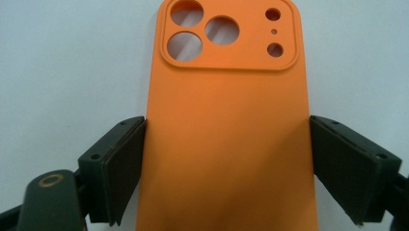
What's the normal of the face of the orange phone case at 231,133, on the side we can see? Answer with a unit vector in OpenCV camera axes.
[0.00, -0.19, -0.98]
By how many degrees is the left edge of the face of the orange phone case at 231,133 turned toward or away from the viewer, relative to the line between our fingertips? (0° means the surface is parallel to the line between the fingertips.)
0°
